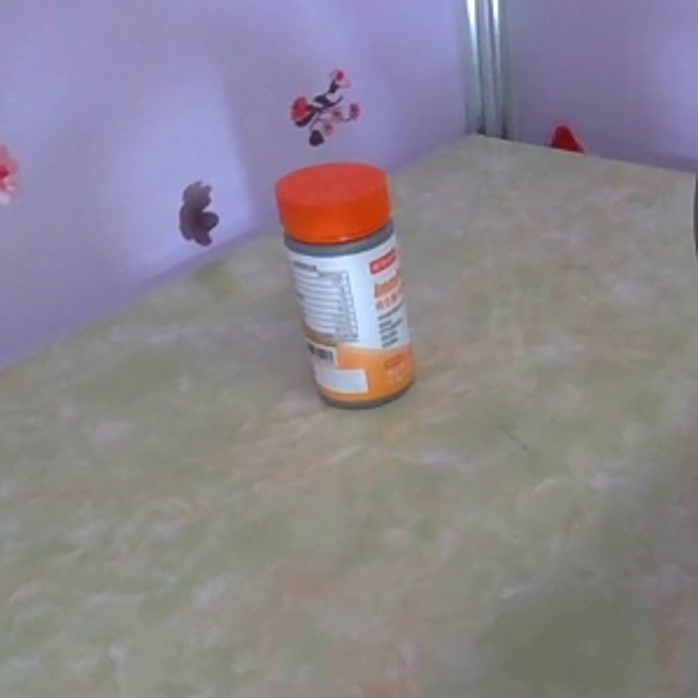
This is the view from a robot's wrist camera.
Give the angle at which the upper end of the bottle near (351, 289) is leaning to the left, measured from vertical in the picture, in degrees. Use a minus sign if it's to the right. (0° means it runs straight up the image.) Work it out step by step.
Ends: upper (326, 164); lower (374, 405)
Result: 11
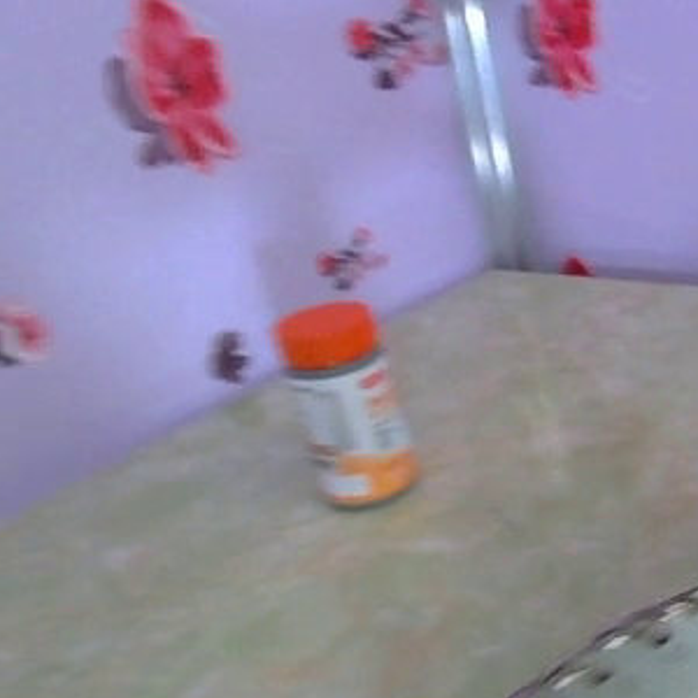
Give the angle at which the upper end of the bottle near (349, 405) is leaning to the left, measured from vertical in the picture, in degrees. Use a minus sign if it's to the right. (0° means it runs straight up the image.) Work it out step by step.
Ends: upper (318, 304); lower (380, 503)
Result: 17
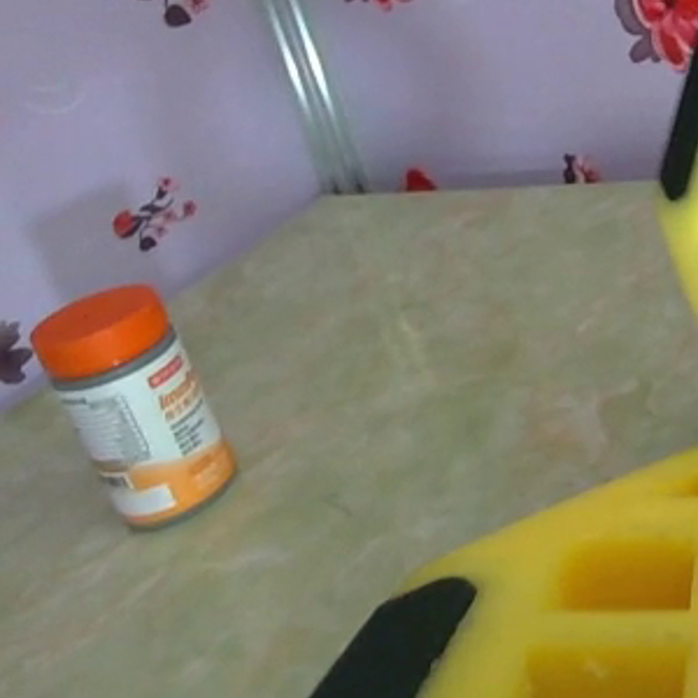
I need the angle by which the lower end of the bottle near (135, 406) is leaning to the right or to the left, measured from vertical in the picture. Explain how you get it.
Ends: lower (188, 512); upper (82, 298)
Result: 26 degrees right.
